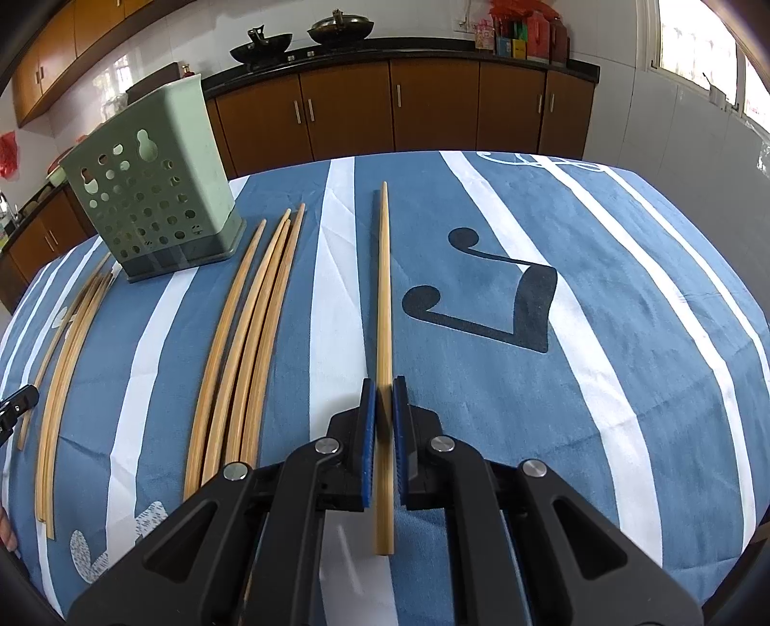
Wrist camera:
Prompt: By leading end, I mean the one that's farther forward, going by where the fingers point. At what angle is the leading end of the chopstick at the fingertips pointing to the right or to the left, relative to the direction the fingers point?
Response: 0°.

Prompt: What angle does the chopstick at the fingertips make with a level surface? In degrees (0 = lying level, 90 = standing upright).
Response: 0°.

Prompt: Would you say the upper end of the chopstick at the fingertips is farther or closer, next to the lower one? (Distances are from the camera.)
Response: Farther.

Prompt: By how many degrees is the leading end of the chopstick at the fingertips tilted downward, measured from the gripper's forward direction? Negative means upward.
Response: -35

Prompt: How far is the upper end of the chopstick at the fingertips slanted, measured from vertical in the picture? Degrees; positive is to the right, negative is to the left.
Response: 0

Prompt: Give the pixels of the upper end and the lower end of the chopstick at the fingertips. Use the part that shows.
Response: (384, 181) and (384, 554)

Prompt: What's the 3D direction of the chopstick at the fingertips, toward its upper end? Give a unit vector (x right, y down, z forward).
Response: x=0.00, y=-0.77, z=0.64

